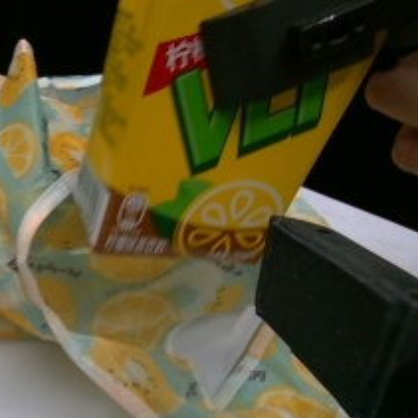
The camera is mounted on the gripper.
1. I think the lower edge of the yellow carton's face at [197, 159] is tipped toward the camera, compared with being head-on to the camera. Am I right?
Nope.
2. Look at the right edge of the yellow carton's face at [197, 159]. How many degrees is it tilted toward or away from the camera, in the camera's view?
Away from the camera by 21 deg.
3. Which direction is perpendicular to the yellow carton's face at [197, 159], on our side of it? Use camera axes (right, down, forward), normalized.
x=0.34, y=0.48, z=-0.81
